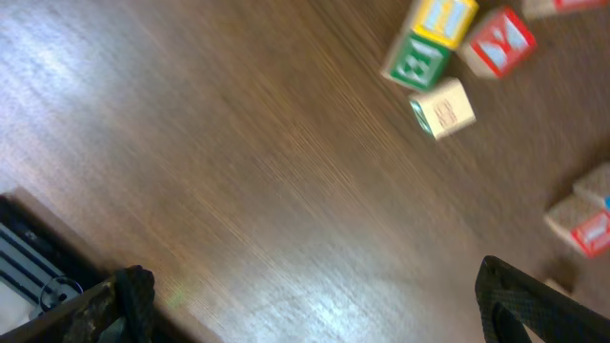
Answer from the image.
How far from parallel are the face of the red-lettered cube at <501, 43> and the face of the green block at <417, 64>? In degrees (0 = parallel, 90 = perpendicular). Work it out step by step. Normal (right, down, forward): (-0.05, 0.32, -0.95)
Other normal: (-0.07, 0.33, -0.94)
Result: 1°
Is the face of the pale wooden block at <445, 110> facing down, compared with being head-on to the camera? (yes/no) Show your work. Normal (right, down, forward): (-0.07, 0.33, -0.94)
Result: yes
